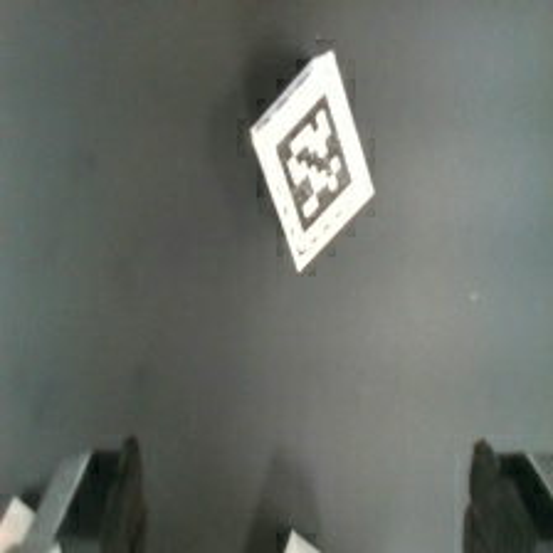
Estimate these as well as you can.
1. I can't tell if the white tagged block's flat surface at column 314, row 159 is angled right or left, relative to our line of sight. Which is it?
Right.
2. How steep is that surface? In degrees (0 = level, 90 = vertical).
1°.
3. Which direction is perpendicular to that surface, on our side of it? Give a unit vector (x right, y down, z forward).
(0.08, 0.26, -0.96)
